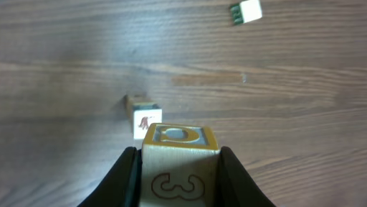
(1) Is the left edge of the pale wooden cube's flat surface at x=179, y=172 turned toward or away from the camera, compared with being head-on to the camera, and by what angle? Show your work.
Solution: Normal (right, down, forward): x=0.05, y=0.13, z=-0.99
Result: 2 degrees toward
